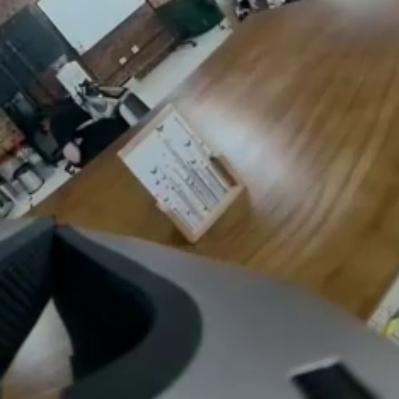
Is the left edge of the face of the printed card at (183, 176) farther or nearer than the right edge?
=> Nearer.
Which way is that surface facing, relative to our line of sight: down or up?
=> Down.
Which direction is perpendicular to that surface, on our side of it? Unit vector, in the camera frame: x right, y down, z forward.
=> [0.44, 0.22, -0.87]
